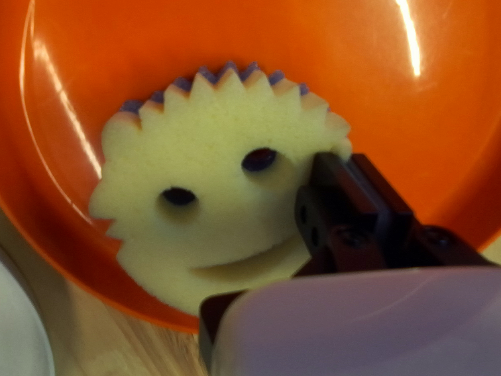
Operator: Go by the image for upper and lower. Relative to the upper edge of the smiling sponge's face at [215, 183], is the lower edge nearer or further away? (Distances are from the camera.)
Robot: Further away.
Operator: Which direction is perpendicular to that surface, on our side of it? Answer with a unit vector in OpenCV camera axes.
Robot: x=0.12, y=0.44, z=-0.89
